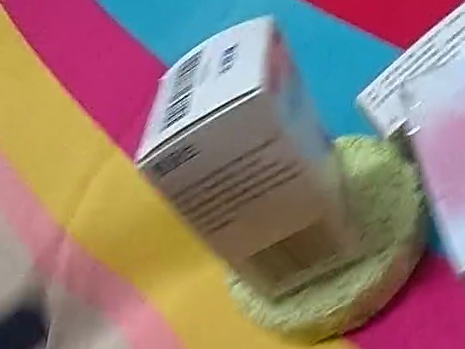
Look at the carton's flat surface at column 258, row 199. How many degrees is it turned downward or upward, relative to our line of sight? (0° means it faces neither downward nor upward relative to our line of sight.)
down by 42 degrees

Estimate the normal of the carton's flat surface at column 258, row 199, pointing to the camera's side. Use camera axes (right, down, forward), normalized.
(-0.06, 0.64, -0.77)

